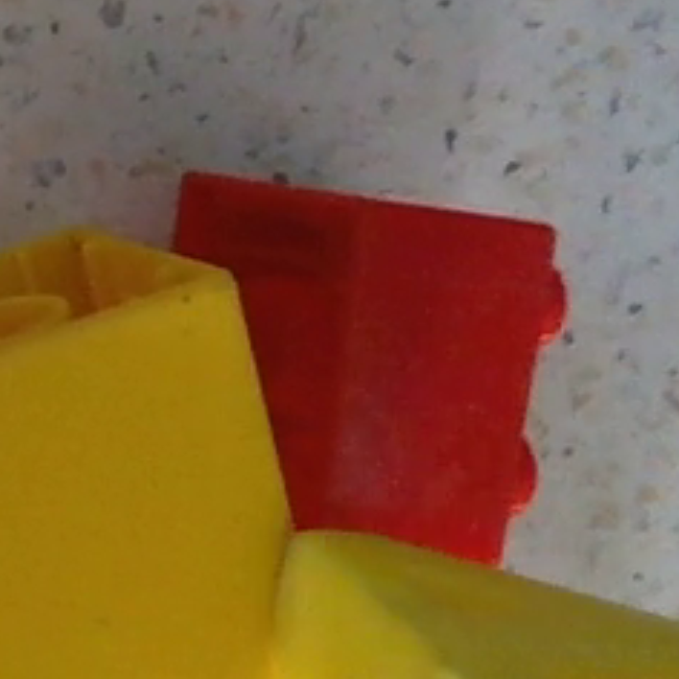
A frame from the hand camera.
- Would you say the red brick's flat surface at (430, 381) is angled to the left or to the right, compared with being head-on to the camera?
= Right.
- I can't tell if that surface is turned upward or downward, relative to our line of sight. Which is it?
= Down.
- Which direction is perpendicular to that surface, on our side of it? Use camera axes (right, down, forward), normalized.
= [0.56, 0.20, -0.81]
